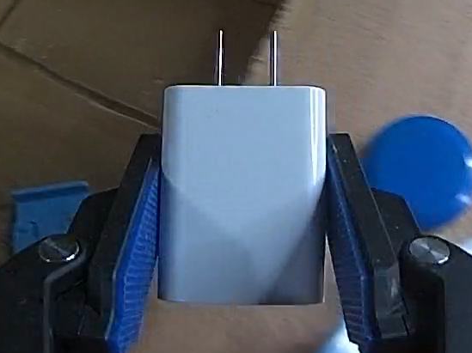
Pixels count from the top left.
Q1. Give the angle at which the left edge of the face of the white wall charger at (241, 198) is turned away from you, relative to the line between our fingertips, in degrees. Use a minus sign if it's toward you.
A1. 1

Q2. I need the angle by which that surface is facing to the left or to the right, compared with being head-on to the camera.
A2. to the left by 1°

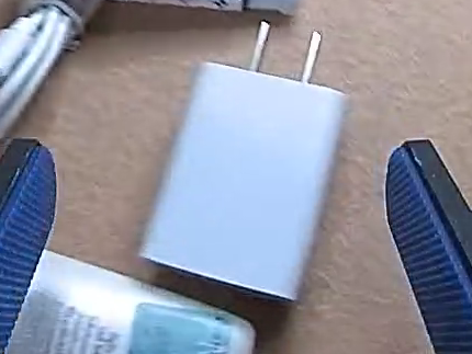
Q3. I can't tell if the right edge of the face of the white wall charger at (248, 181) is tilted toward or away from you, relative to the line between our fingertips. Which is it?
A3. toward me

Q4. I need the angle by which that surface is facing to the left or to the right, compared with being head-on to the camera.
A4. to the left by 6°

